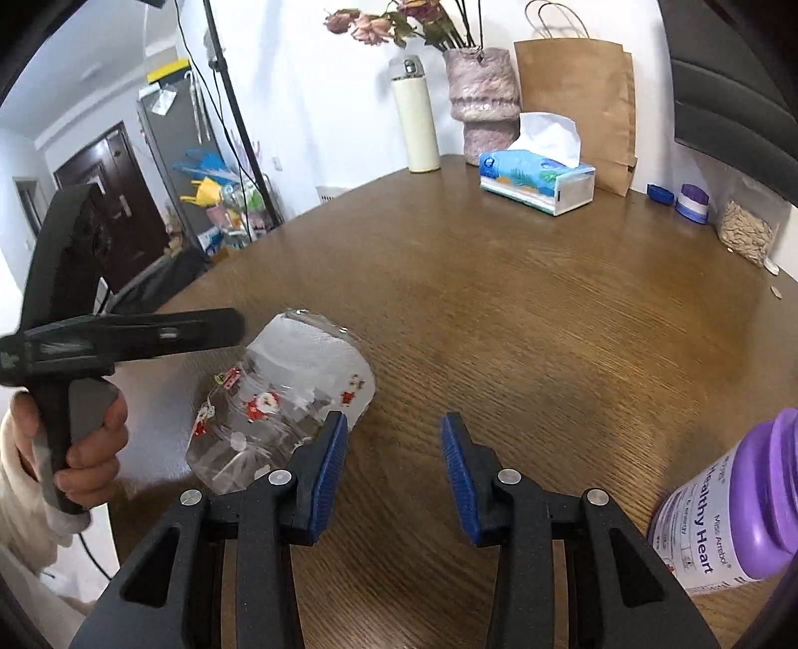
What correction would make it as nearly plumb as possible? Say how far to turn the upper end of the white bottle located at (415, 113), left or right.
Turn it right by 2°.
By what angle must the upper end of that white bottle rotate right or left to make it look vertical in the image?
Turn it right by 13°.
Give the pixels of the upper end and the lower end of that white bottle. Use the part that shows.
(401, 56) and (428, 171)
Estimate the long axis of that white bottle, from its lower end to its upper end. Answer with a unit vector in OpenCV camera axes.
(-0.21, -0.71, -0.67)
